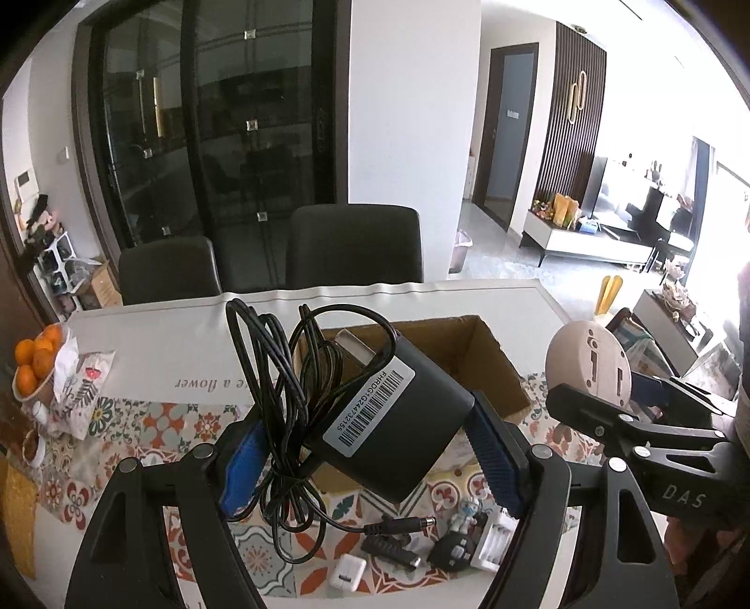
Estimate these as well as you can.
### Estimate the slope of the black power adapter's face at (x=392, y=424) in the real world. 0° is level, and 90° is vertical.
34 deg.

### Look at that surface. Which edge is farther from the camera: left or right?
The right edge.

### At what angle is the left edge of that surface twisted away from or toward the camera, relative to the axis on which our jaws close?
9 deg toward the camera.

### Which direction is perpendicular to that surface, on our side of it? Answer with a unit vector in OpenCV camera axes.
[0.19, -0.30, -0.94]

